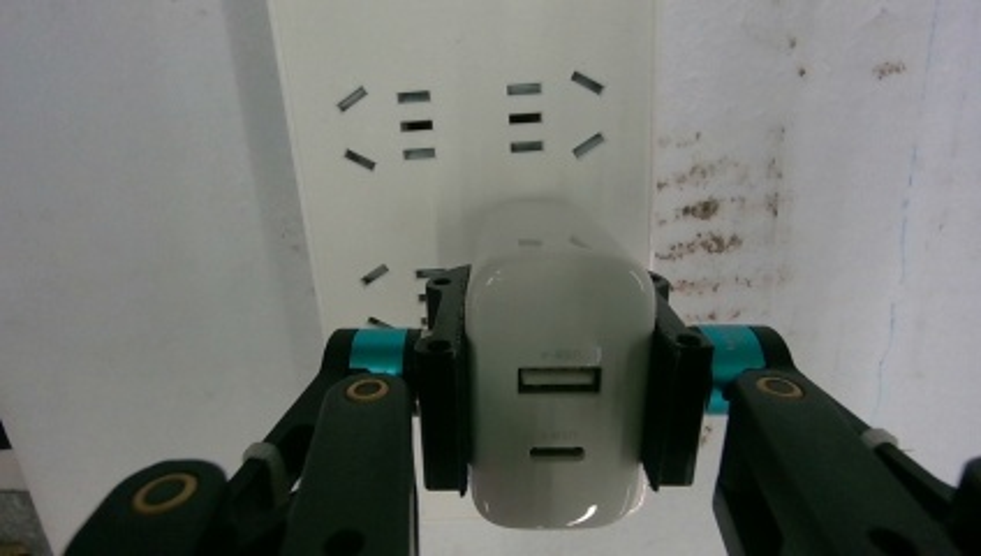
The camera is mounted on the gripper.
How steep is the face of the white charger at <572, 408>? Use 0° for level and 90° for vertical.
2°
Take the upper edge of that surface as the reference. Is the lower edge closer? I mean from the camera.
nope
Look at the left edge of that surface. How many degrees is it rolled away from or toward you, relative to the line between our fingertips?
1° away
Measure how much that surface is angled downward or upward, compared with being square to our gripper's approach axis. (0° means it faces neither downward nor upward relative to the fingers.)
2° up
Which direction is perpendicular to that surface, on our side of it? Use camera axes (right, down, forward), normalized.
[0.00, 0.26, -0.96]
